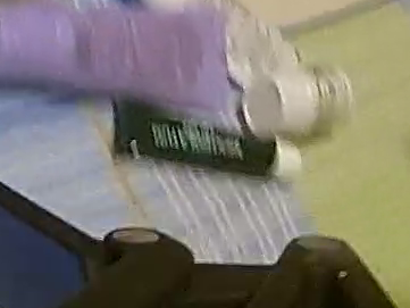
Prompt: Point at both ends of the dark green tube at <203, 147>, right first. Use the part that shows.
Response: <299, 169> and <107, 125>

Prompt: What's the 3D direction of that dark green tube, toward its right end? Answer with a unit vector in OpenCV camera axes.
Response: [0.93, 0.22, 0.30]

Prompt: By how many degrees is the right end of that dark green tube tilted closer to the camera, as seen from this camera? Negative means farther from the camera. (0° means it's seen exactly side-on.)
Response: -18

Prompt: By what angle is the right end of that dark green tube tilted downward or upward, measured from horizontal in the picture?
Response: downward by 13°

